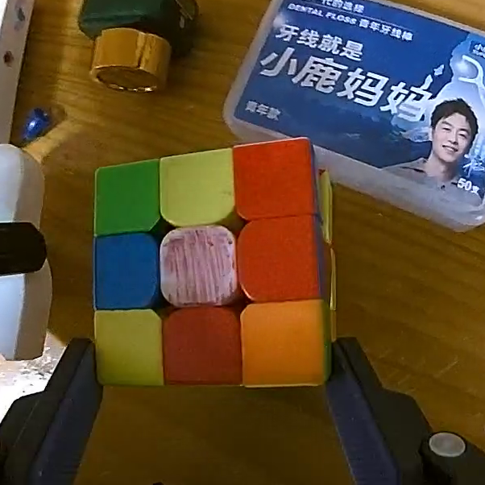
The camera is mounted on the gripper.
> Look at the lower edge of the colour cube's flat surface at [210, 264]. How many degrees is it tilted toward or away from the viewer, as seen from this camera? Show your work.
Normal (right, down, forward): [-0.24, -0.13, -0.96]
Result: Toward by 5°
